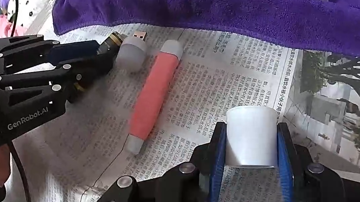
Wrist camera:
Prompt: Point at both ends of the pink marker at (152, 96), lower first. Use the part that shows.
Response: (133, 153) and (176, 40)

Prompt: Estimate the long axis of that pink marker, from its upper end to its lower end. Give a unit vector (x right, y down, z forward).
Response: [-0.33, 0.91, -0.26]

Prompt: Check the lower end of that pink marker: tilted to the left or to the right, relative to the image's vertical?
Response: Left

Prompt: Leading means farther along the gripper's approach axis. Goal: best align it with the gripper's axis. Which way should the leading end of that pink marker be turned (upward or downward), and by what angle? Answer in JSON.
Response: {"turn": "down", "degrees": 47}

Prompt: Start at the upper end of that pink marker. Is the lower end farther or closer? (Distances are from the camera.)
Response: Closer

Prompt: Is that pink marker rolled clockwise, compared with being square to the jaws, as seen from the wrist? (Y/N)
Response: Y

